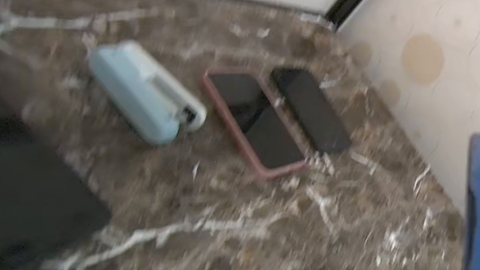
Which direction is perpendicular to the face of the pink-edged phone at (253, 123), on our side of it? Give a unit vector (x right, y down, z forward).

[0.45, -0.56, -0.70]

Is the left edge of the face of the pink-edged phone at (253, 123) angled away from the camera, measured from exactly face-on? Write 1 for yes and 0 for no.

0

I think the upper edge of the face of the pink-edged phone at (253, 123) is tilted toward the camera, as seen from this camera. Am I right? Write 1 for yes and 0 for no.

0

